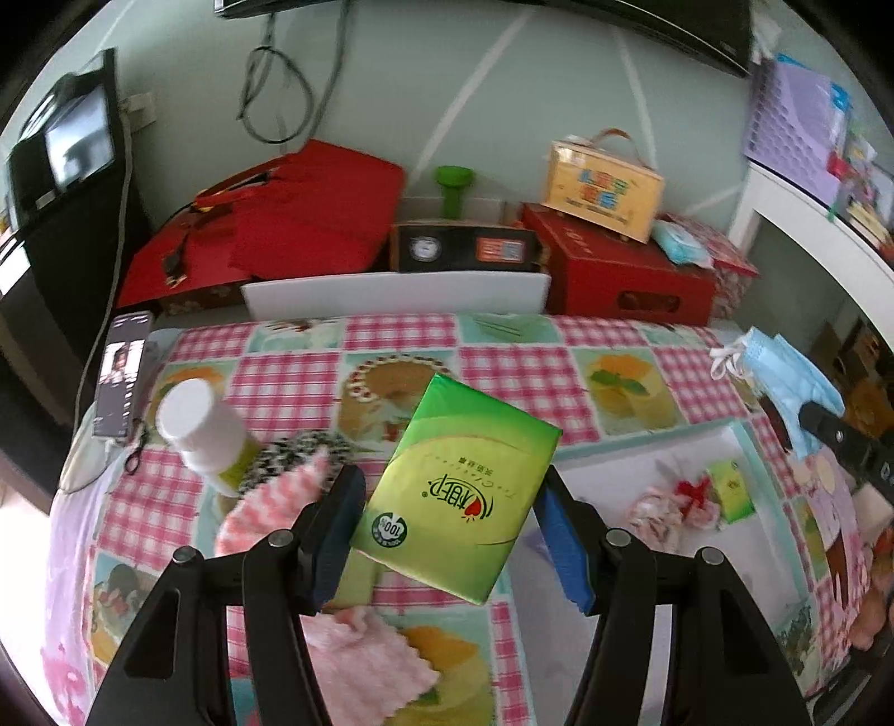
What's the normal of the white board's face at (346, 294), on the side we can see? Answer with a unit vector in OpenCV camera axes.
(0.04, 0.57, -0.82)

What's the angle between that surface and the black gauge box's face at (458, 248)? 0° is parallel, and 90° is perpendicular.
13°

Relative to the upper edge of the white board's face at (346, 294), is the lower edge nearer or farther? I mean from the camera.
farther

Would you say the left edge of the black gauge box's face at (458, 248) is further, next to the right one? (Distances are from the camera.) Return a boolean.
false

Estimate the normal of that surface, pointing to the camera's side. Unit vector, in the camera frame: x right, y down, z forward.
(0.20, 0.43, -0.88)

